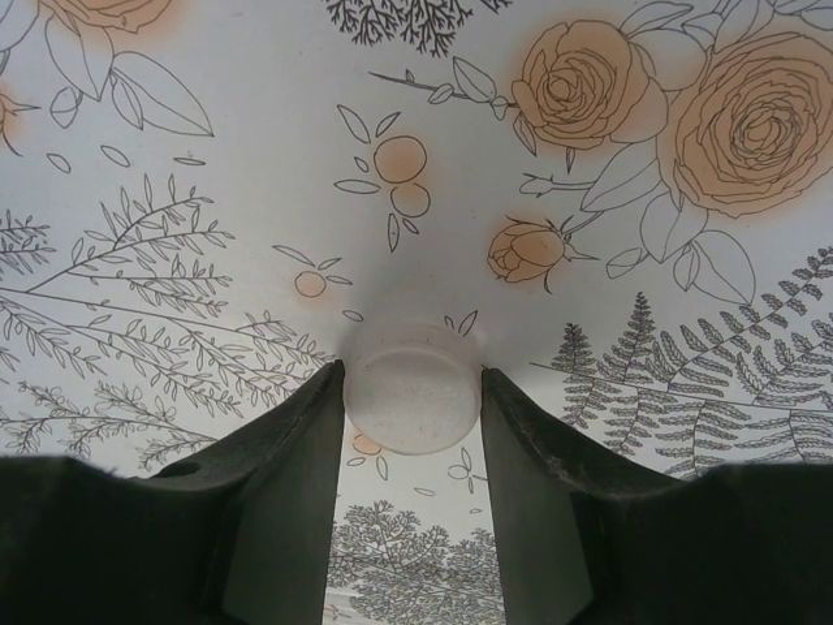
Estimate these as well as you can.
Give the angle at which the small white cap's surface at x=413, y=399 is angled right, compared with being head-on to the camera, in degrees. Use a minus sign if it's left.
-3

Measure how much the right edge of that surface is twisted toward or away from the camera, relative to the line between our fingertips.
toward the camera by 1°

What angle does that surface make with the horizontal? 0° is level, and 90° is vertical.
6°

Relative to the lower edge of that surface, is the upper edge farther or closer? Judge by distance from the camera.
closer

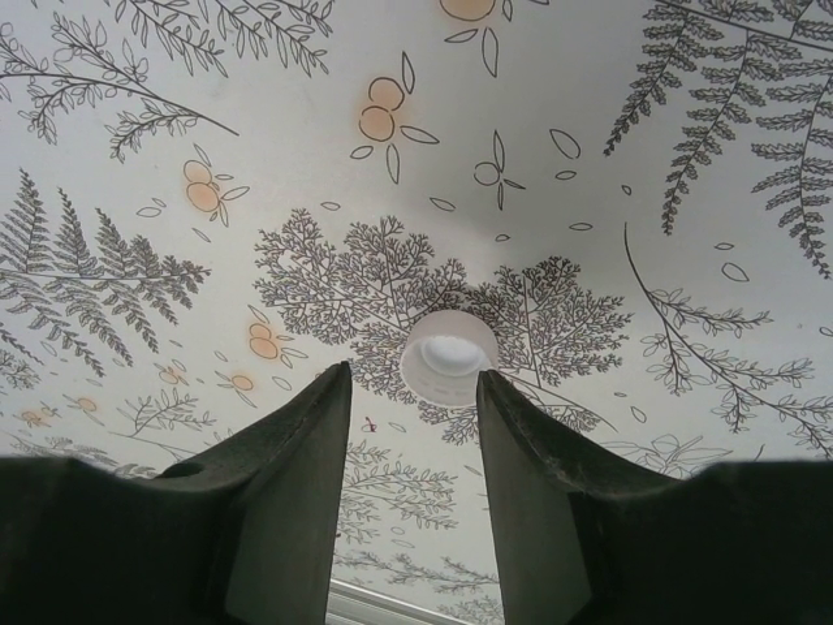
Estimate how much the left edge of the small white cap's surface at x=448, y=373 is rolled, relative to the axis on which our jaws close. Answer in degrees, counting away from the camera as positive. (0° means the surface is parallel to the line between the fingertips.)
3

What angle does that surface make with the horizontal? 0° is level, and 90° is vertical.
30°

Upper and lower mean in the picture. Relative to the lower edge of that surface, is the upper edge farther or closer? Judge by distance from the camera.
closer

